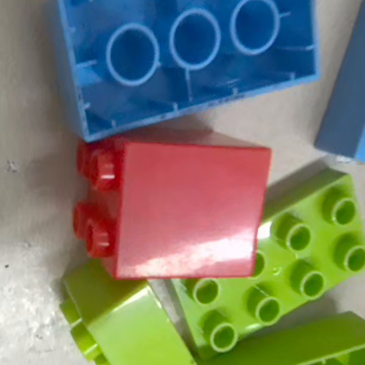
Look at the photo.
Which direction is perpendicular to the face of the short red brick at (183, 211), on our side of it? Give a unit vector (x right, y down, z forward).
[0.38, 0.19, -0.90]
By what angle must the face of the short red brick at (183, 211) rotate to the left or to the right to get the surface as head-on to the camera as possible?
Turn it left by 23 degrees.
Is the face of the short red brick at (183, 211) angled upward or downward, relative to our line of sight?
Down.
